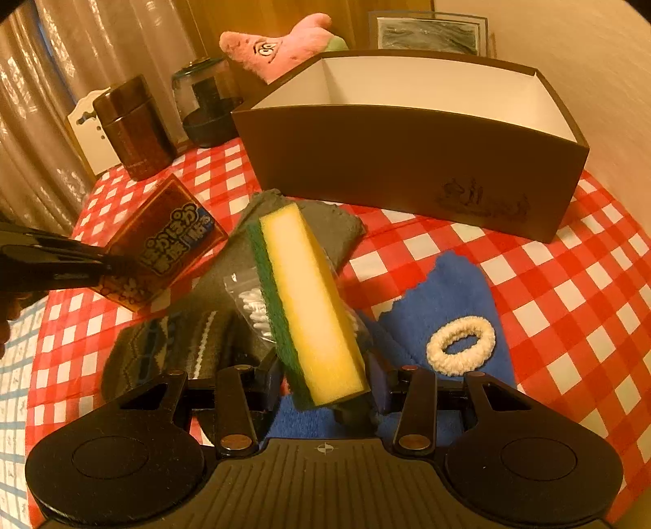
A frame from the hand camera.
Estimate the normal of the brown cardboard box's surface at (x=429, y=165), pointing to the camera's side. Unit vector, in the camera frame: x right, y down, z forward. (-0.37, 0.77, -0.51)
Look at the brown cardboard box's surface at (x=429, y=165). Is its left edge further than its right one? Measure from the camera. Yes
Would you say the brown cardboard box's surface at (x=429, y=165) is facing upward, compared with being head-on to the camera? No
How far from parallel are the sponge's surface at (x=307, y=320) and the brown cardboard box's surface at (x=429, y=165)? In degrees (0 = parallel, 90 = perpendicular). 76°
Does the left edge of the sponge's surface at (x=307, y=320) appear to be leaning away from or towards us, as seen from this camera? Away
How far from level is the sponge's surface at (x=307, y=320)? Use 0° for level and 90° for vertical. 15°
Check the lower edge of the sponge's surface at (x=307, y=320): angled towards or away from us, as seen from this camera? Towards
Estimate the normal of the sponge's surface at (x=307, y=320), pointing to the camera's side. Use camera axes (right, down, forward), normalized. (-0.20, -0.39, -0.90)
